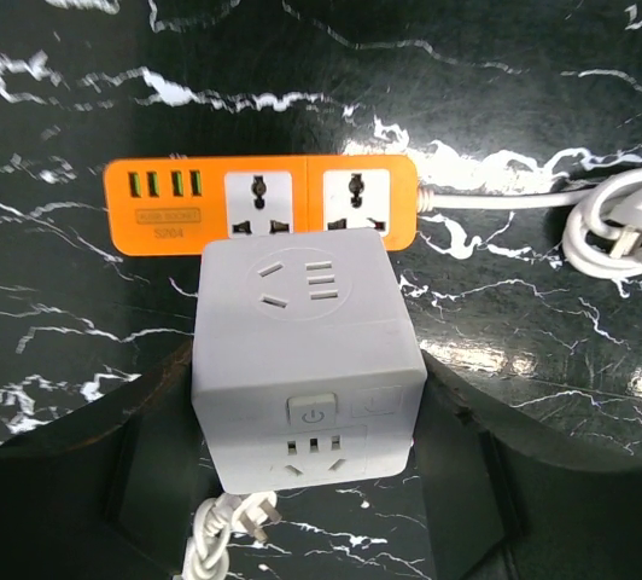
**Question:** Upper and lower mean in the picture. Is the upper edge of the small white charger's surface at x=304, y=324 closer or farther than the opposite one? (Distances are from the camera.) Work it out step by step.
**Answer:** Normal (right, down, forward): x=-0.01, y=-0.71, z=-0.70
Result: farther

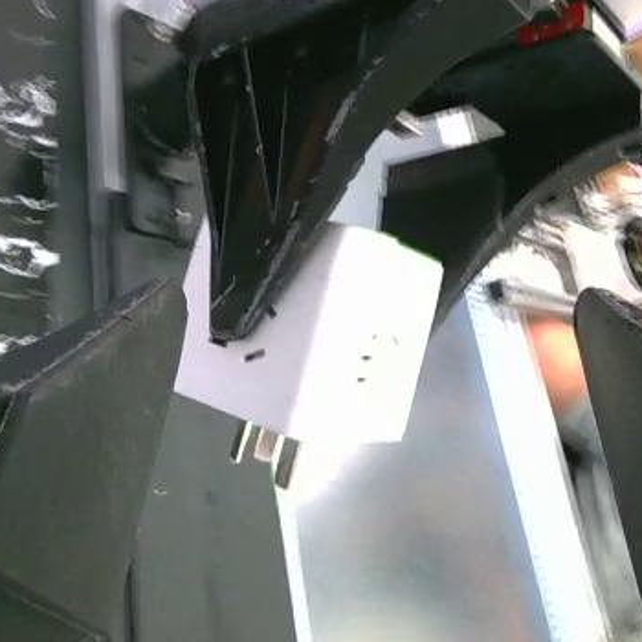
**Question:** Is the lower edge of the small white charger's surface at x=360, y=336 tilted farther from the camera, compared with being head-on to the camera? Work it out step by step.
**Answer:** Normal (right, down, forward): x=0.73, y=0.21, z=-0.65
Result: yep

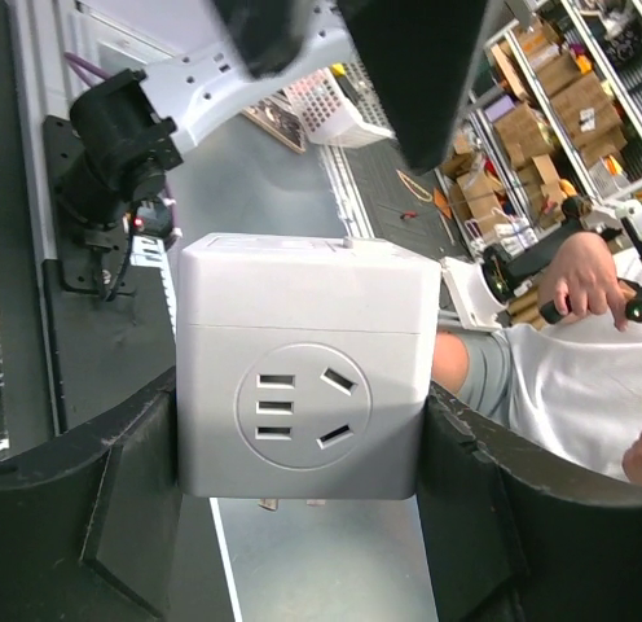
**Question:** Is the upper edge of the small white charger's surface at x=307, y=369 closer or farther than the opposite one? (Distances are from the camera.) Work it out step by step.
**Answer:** Normal (right, down, forward): x=0.07, y=0.21, z=-0.98
Result: closer

